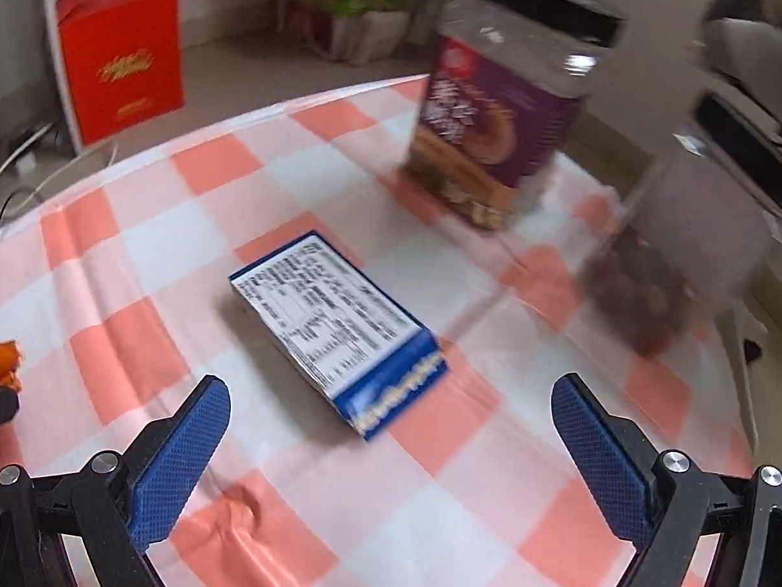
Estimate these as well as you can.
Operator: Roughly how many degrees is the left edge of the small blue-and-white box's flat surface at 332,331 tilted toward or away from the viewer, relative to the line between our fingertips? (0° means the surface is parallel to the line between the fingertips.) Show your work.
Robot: Normal (right, down, forward): (0.12, -0.63, -0.77)
Line between the fingertips: (1.00, 0.00, 0.00)
Result: 7 degrees toward.
